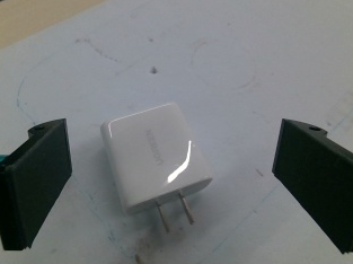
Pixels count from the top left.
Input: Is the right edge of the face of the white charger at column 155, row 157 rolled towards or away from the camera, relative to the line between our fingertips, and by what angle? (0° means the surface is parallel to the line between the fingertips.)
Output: away from the camera by 2°
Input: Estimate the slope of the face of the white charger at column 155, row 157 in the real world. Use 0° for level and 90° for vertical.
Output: 1°
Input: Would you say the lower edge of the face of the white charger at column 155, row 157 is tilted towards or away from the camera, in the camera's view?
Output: towards the camera
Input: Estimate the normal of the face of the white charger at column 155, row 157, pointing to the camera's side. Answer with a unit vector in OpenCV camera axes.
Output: x=0.12, y=-0.48, z=-0.87
